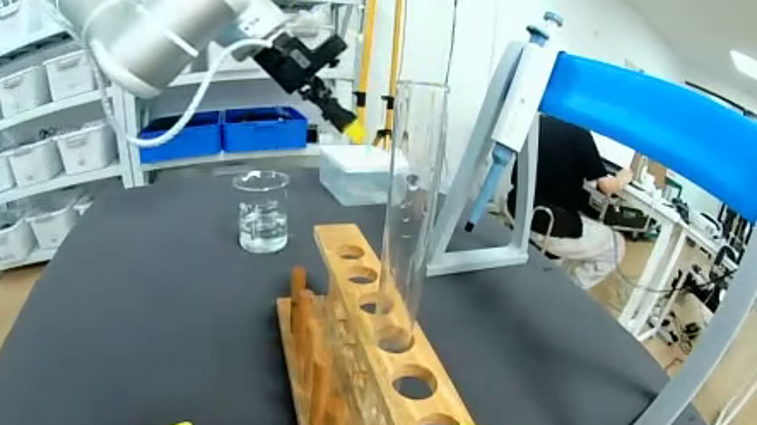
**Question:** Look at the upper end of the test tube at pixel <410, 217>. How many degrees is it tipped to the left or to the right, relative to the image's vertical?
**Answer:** 5° to the right.

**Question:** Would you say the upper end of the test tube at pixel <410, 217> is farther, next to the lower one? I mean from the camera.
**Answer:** No.

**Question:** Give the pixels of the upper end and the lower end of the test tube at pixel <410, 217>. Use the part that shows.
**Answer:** <419, 82> and <394, 352>

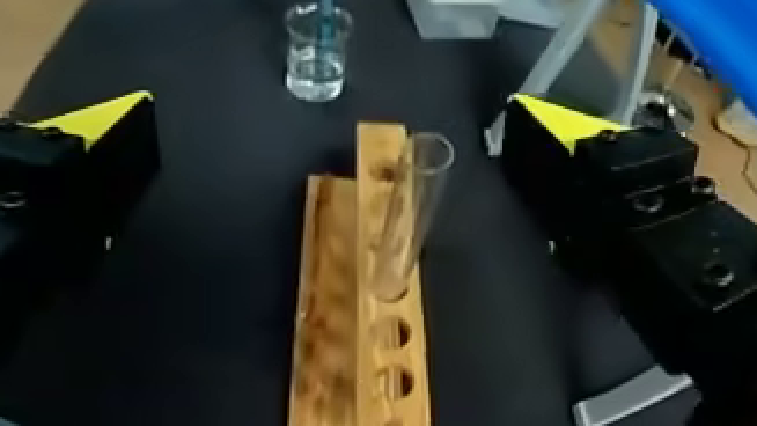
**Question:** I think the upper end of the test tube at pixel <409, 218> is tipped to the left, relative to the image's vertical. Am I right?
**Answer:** No.

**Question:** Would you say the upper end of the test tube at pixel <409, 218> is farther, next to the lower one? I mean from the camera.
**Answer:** No.

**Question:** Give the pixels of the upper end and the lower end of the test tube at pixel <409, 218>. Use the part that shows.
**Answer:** <434, 134> and <380, 300>

